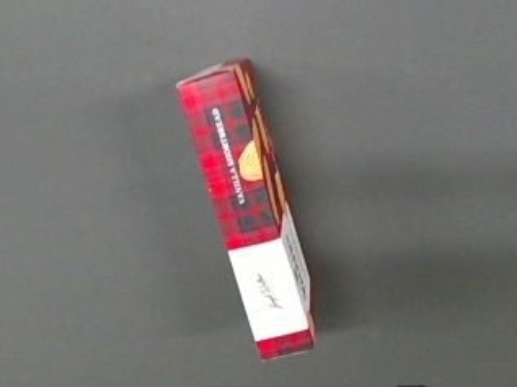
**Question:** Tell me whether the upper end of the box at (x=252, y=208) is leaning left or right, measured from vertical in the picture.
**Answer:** Left.

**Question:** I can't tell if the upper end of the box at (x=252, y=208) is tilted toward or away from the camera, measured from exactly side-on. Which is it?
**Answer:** Toward.

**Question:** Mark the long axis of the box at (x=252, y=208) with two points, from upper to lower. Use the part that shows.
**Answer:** (x=212, y=66) and (x=294, y=352)

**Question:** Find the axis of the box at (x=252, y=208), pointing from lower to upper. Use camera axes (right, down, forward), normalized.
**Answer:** (-0.27, -0.94, -0.21)

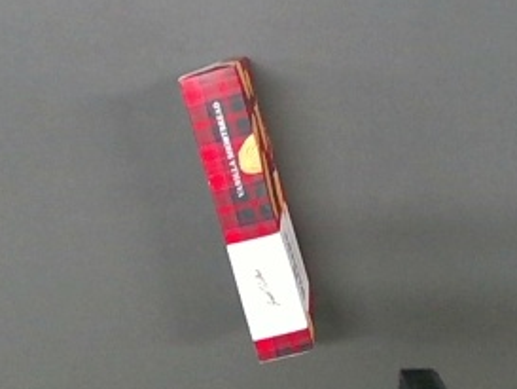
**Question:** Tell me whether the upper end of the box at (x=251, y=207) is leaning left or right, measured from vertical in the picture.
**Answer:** Left.

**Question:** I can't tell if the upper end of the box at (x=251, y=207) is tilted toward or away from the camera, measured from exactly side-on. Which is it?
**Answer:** Toward.

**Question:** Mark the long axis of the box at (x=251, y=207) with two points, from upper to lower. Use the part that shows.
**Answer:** (x=212, y=65) and (x=291, y=355)

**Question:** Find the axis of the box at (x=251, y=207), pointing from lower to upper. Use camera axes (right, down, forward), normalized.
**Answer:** (-0.26, -0.95, -0.17)

